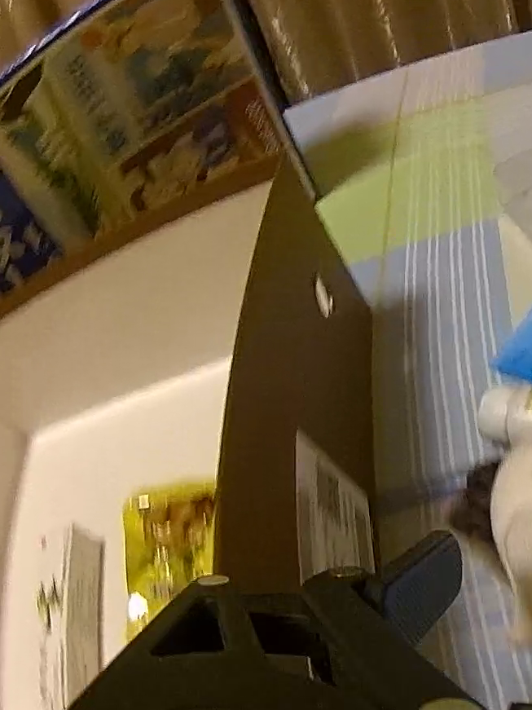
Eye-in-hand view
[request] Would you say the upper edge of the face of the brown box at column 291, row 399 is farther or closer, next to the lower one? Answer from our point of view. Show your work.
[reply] Normal (right, down, forward): [0.85, -0.26, -0.45]
Result: farther
